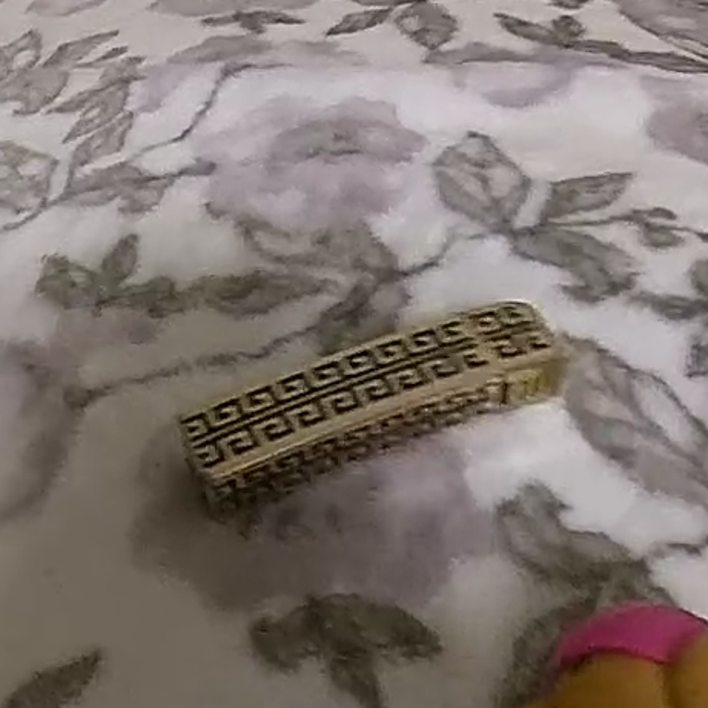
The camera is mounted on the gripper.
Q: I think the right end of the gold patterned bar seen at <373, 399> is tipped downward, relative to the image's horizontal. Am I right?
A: no
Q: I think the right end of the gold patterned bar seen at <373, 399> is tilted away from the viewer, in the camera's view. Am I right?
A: yes
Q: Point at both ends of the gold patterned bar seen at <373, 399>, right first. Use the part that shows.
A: <560, 338> and <191, 474>
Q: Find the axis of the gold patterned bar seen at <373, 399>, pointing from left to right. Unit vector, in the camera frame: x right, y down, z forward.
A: x=0.92, y=-0.33, z=0.22
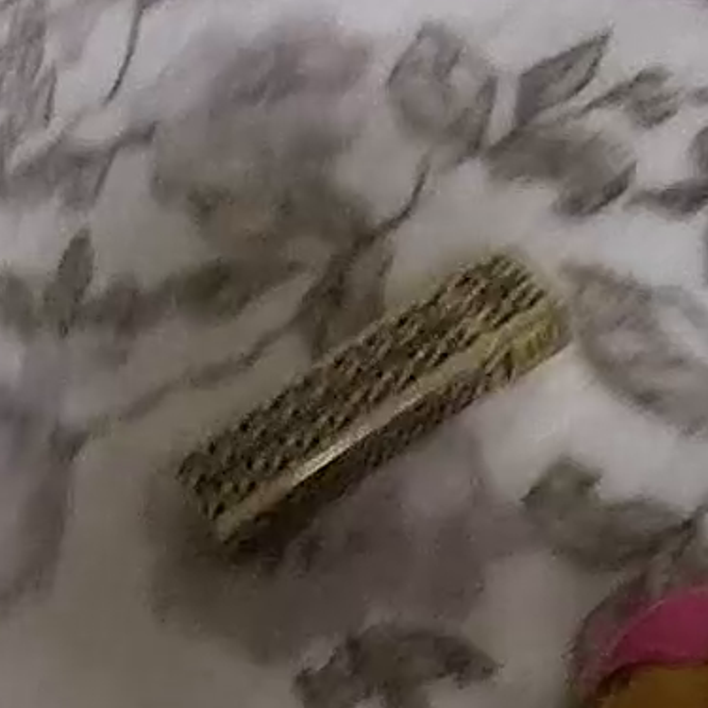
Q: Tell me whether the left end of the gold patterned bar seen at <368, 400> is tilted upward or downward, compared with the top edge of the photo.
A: down
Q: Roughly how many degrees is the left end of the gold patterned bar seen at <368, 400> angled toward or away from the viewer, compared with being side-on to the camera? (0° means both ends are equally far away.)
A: toward by 7 deg
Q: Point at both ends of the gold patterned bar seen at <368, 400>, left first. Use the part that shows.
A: <196, 526> and <546, 279>
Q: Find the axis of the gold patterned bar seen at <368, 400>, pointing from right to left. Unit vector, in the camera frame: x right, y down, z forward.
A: x=-0.82, y=0.56, z=-0.12
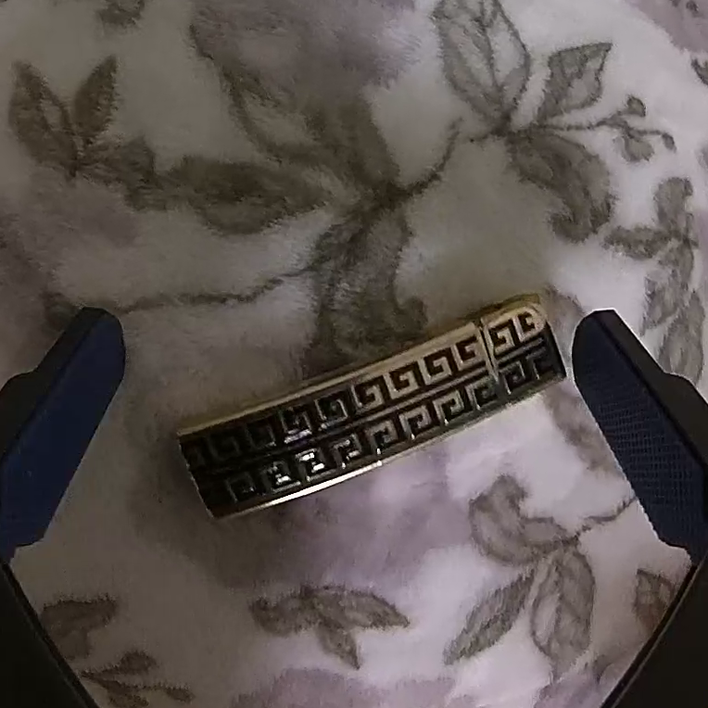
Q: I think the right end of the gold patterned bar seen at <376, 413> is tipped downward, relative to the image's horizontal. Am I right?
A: no
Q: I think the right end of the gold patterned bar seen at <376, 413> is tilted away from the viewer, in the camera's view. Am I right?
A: yes
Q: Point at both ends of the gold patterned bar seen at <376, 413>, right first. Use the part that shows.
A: <554, 327> and <192, 479>
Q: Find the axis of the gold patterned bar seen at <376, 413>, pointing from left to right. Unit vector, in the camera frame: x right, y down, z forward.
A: x=0.92, y=-0.38, z=0.13
